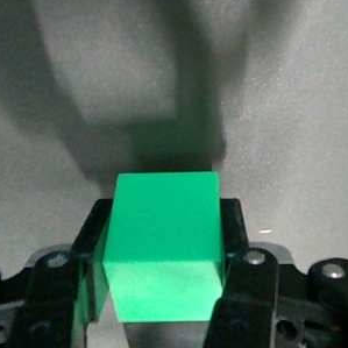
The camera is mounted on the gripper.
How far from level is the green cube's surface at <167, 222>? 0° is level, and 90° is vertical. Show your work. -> Normal (right, down, forward): [-0.05, -0.63, -0.78]
Up: [0.02, 0.80, -0.60]
Result: 88 degrees
